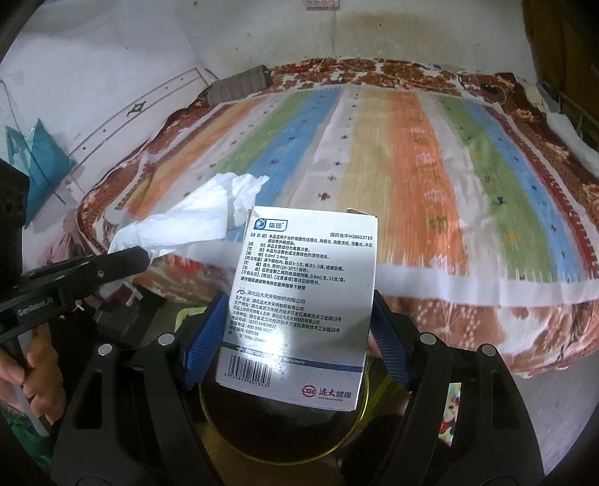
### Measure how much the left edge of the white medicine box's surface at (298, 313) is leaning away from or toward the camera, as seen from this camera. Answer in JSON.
{"direction": "away", "degrees": 8}

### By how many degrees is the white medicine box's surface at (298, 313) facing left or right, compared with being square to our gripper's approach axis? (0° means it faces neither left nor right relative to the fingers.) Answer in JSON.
{"direction": "left", "degrees": 10}

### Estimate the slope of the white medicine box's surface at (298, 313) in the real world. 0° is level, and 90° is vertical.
18°

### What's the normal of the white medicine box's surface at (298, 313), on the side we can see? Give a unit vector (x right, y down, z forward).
[-0.13, -0.35, -0.93]

